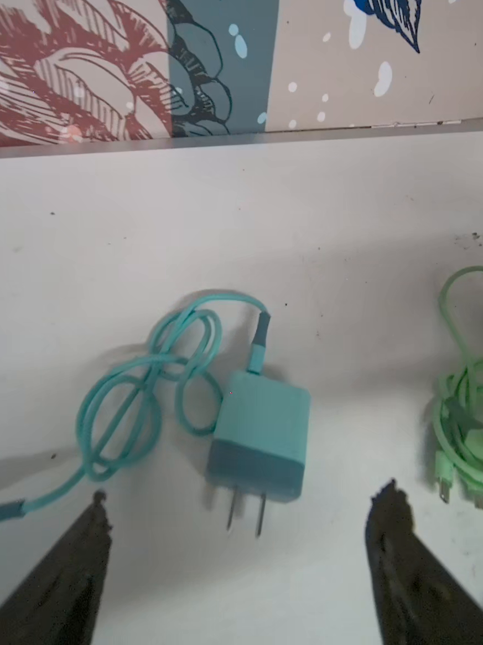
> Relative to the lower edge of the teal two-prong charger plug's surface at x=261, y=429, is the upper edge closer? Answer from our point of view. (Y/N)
N
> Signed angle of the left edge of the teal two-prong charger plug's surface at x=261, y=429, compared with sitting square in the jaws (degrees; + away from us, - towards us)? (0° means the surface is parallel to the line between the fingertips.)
-7
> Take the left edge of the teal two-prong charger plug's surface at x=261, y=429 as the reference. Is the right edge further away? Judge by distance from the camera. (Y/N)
Y
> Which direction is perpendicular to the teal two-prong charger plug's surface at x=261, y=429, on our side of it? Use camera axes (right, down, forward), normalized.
x=0.14, y=-0.50, z=-0.86
